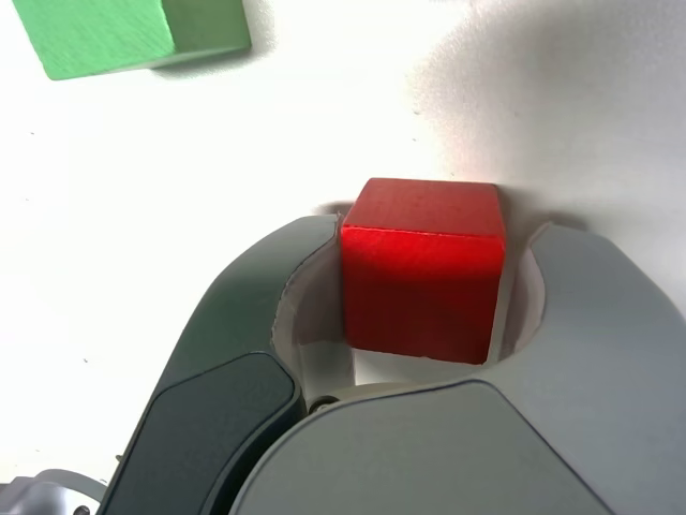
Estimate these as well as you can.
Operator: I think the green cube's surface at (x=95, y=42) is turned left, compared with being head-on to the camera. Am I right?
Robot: Yes.
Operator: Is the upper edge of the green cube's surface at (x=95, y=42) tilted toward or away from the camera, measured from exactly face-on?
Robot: Toward.
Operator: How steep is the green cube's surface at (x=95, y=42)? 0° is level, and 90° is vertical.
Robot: 2°.
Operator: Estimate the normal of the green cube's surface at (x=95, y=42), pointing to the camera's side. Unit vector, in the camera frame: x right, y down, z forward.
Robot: (-0.27, 0.46, -0.84)
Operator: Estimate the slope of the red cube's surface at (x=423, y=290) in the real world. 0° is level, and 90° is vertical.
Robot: 3°.
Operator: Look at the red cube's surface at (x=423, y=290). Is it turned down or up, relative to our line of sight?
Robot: Down.
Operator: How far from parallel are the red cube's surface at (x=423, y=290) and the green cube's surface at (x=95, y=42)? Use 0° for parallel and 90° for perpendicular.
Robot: 3°.
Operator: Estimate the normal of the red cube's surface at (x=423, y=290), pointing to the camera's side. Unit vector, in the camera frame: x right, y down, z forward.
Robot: (-0.23, 0.44, -0.87)
